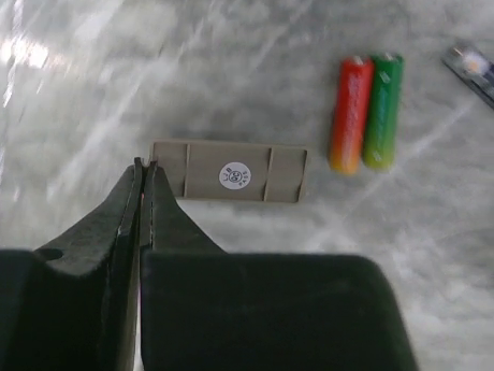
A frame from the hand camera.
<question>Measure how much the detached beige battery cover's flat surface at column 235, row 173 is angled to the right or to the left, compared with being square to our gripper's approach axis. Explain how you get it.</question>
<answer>Normal (right, down, forward): (0.19, 0.43, -0.88)
Fingers: (-0.11, -0.85, 0.51)
Result: 1° to the right</answer>
